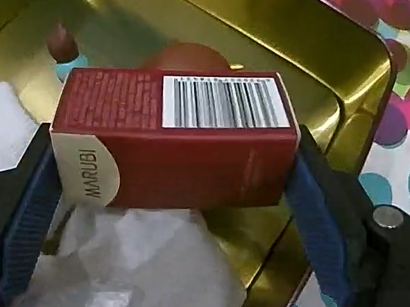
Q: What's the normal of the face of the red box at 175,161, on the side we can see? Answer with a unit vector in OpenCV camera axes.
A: [0.11, 0.68, -0.73]
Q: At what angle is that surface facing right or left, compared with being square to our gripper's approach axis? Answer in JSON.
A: {"direction": "right", "degrees": 3}
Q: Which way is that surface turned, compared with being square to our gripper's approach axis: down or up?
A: down
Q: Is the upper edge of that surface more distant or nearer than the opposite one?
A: nearer
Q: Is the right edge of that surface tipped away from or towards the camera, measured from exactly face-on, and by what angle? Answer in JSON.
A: {"direction": "away", "degrees": 4}
